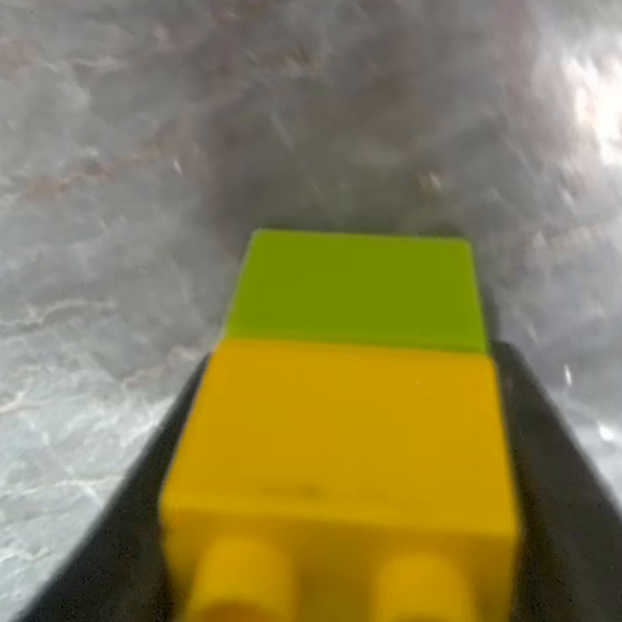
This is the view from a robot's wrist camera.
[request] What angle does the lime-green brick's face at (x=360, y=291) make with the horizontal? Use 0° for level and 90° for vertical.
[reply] 86°
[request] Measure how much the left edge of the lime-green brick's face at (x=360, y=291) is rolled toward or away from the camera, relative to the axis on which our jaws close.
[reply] toward the camera by 2°
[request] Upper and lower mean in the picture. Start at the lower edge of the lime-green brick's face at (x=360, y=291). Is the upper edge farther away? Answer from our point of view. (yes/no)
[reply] yes
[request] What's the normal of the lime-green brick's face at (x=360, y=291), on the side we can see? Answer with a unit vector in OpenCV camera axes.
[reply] (-0.02, -0.71, -0.71)
